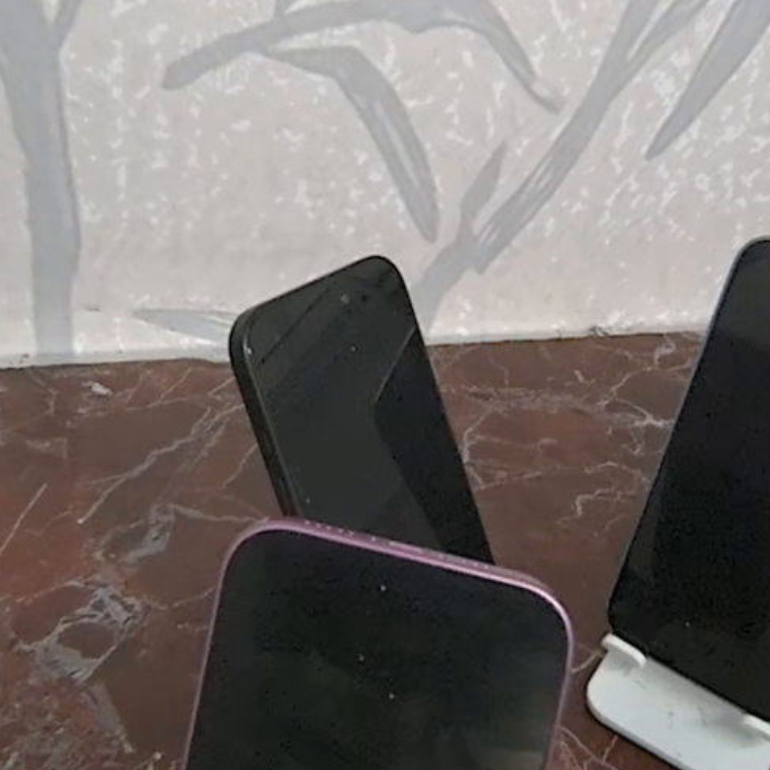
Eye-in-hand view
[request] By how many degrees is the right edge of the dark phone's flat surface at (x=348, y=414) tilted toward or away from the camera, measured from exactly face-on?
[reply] 44° away from the camera
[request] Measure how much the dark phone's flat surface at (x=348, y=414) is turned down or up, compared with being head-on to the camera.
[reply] 7° up
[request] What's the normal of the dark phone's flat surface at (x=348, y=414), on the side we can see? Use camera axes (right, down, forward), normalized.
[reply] [0.72, -0.10, -0.69]
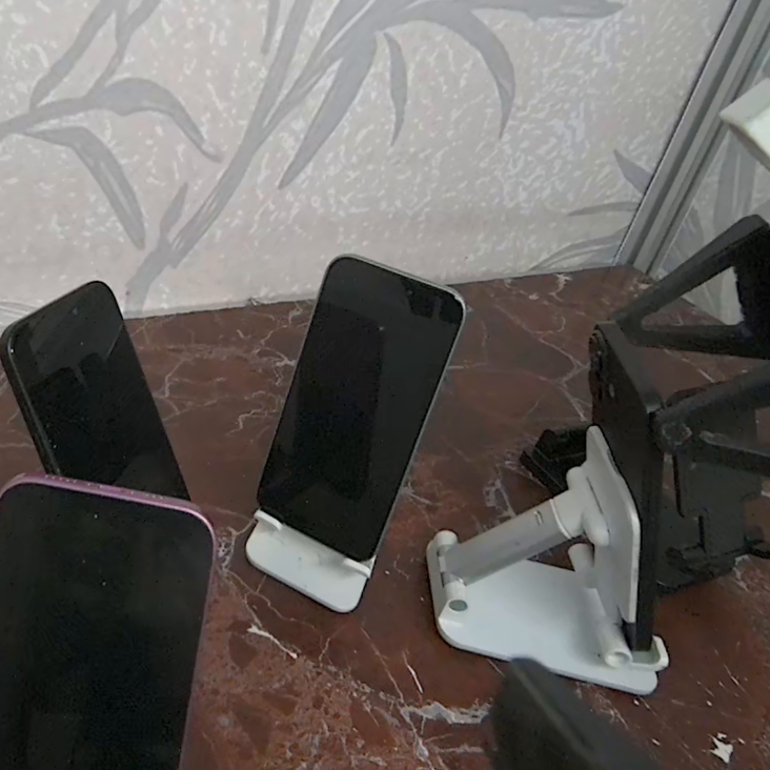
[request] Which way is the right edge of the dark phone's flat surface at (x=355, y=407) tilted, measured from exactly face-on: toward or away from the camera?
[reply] toward the camera
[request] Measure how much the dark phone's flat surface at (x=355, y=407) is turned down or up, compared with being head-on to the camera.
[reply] 15° down
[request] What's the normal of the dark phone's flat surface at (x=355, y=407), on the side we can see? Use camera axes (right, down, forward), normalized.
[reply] [-0.15, 0.23, -0.96]
